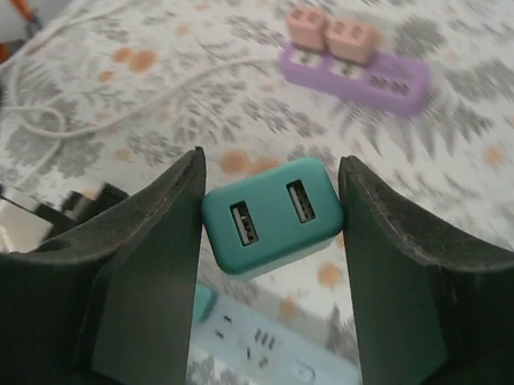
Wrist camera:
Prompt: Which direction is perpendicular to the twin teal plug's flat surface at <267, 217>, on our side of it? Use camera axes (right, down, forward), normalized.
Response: (-0.05, 0.01, -1.00)

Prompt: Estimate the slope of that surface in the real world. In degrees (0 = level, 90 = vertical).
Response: 29°

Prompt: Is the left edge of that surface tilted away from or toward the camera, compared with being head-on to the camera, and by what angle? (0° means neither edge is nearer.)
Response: 2° away

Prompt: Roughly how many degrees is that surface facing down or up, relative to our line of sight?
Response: 4° down

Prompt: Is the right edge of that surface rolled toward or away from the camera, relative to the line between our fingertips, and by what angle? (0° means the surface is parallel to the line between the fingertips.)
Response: 0°

